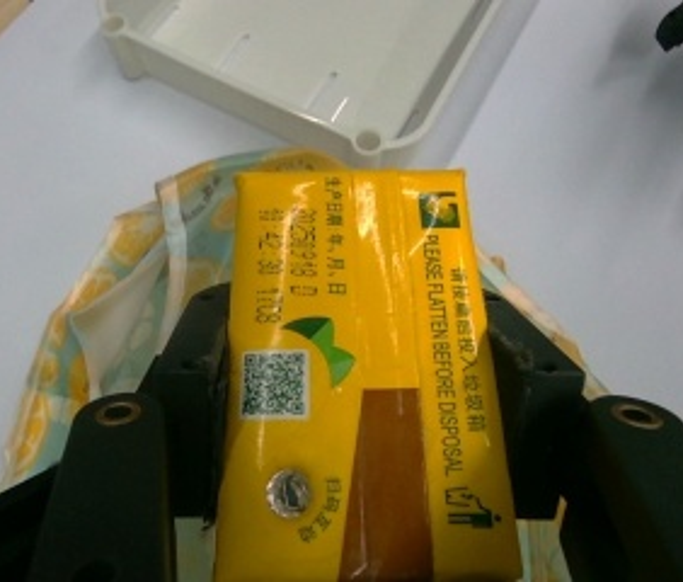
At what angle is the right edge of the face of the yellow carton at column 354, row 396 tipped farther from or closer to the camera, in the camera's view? 6° farther from the camera
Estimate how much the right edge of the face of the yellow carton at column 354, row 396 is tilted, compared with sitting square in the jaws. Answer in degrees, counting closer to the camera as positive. 0
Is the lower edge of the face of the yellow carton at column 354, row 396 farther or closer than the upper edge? closer
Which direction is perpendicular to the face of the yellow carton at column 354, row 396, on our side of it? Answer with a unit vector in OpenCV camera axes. [0.08, -0.39, -0.92]
